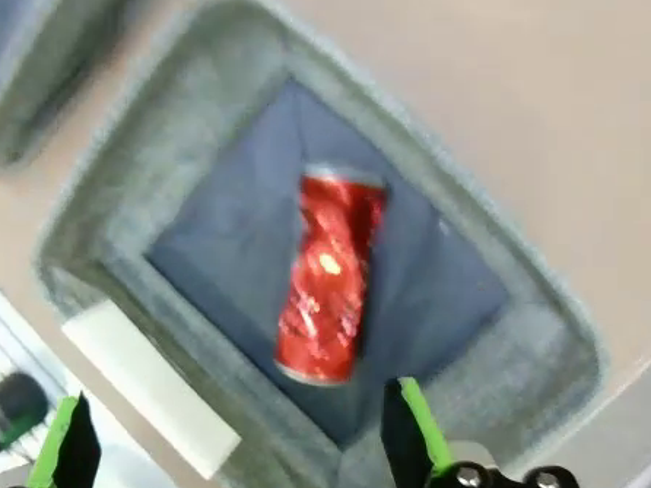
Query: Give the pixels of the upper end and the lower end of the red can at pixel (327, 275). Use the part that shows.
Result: (344, 168) and (307, 382)
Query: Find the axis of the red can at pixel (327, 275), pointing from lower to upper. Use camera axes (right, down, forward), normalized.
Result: x=0.16, y=-0.98, z=-0.15
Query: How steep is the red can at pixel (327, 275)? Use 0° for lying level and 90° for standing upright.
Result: 1°
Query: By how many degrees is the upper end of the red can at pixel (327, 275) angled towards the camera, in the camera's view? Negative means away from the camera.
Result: 12
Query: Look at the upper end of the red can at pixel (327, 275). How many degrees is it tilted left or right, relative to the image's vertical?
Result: 10° right
